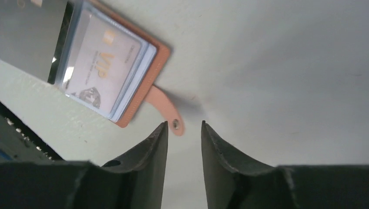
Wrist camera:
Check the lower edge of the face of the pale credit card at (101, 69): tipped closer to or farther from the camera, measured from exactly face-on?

farther from the camera

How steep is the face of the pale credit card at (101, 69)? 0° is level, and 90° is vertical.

2 degrees

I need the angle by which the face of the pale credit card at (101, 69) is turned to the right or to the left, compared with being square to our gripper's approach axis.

5 degrees to the left

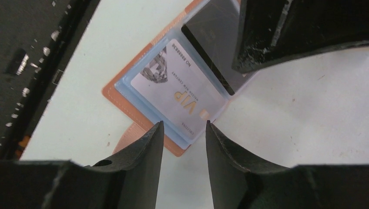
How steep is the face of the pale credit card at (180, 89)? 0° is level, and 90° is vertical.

1 degree

